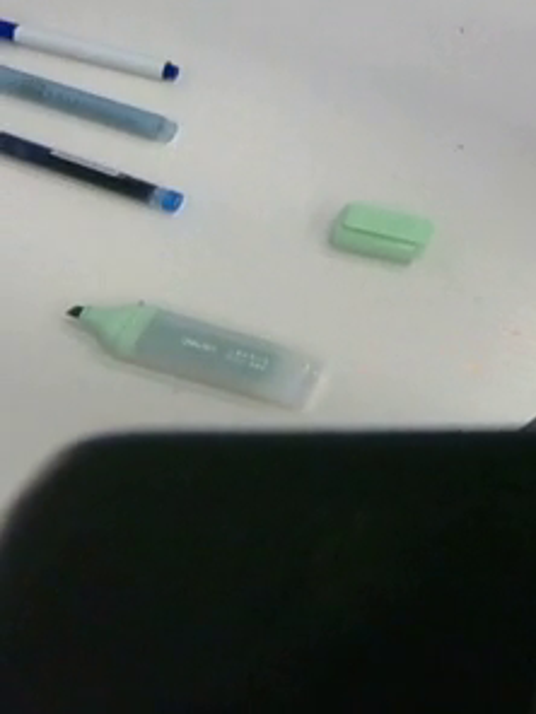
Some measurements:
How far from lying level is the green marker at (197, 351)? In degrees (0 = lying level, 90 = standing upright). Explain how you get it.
Ends: right (313, 388); left (69, 311)
Axis, left to right (right, down, forward): x=0.92, y=0.36, z=-0.17
Up: x=-0.03, y=-0.43, z=-0.90
Result: 2°
